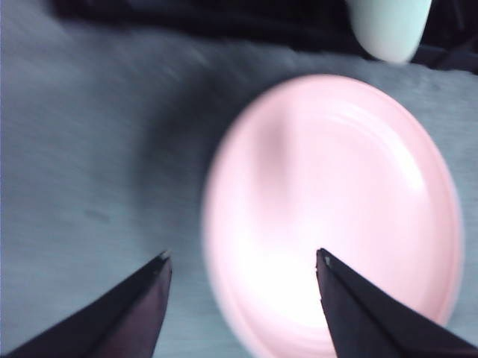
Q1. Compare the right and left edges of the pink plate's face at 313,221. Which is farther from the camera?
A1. right

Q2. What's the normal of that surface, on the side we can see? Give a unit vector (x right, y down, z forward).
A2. (0.30, -0.10, -0.95)

